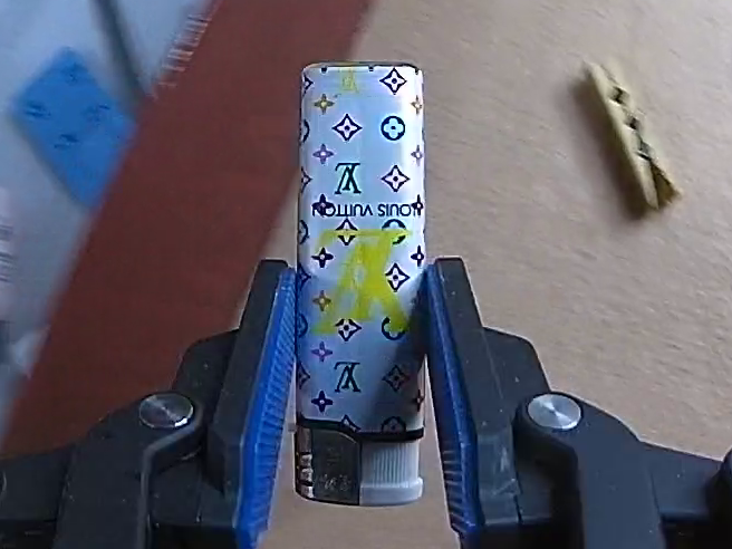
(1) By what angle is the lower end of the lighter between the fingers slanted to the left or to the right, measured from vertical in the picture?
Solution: 1° left
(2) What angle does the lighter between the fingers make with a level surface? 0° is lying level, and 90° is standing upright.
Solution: 12°
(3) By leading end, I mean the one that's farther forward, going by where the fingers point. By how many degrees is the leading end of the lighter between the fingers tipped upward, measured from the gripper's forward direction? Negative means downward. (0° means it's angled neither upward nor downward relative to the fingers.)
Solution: 60
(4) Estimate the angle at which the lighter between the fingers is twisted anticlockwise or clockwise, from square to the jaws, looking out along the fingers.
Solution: 1° clockwise
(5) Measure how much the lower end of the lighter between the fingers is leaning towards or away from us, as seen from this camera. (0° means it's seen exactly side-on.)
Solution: 1° away
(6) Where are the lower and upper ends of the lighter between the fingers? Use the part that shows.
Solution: [358, 504] and [363, 63]
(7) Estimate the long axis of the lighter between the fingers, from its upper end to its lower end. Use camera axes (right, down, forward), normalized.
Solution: x=-0.01, y=1.00, z=-0.01
